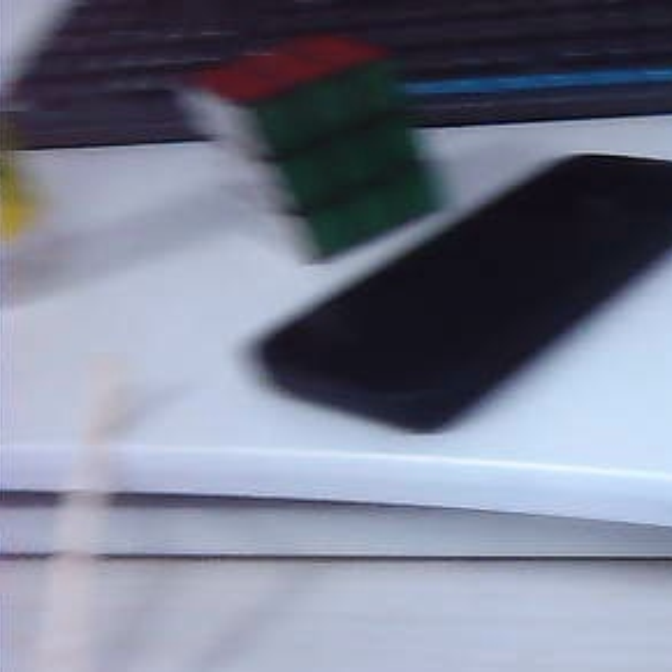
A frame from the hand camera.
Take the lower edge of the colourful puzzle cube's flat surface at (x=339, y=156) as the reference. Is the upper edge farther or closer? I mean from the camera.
Closer.
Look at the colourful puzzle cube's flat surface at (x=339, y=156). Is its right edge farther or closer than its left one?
Farther.
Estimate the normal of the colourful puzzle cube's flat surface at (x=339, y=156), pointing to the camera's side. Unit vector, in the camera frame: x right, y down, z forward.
[0.39, 0.28, -0.88]
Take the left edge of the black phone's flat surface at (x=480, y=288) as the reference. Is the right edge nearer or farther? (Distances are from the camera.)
Nearer.
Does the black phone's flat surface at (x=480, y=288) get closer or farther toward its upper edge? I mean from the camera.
Farther.
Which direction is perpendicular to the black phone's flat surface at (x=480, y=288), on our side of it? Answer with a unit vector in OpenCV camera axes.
[-0.32, -0.85, -0.42]
